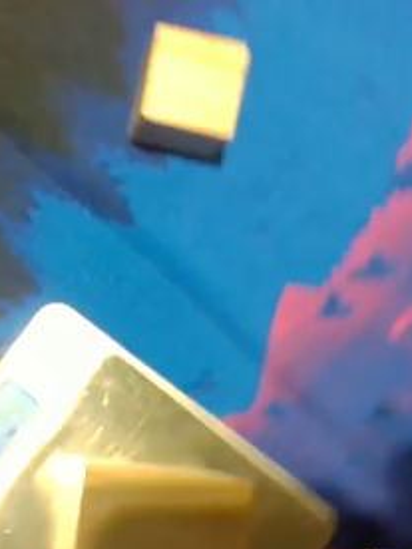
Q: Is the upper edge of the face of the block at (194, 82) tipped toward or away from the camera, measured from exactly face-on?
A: away
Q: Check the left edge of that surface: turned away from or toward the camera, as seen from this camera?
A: toward
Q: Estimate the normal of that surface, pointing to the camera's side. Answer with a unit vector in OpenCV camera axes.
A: (0.21, -0.09, -0.97)
